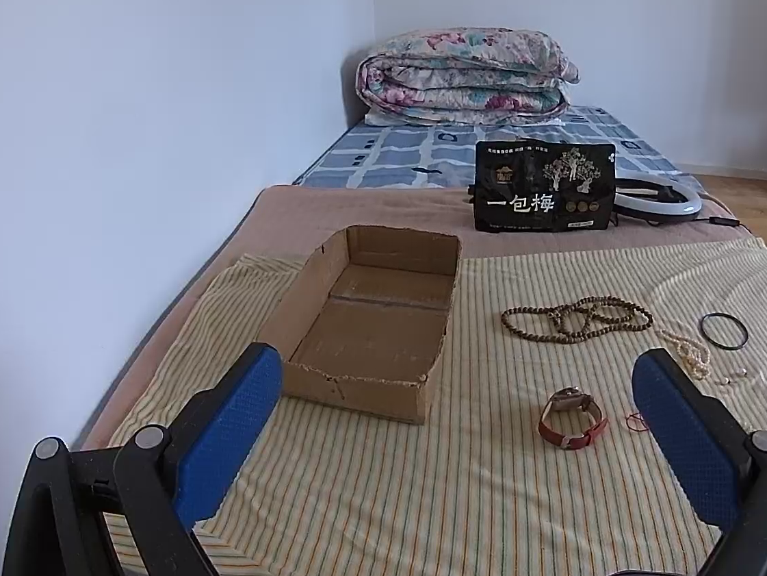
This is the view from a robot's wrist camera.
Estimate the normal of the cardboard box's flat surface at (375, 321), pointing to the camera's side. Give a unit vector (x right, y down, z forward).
x=-0.07, y=-0.80, z=-0.59

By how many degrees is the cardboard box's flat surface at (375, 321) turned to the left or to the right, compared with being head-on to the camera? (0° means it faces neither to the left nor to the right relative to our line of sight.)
to the left by 8°

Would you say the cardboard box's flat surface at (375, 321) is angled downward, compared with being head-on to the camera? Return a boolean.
false

